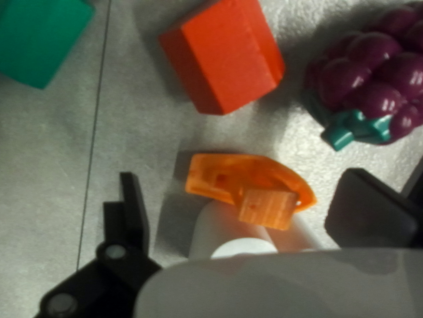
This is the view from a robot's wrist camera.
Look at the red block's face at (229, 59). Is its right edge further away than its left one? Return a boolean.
true
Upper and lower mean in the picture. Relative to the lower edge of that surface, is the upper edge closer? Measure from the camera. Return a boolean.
true
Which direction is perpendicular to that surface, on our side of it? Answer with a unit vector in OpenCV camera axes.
[0.19, 0.39, -0.90]
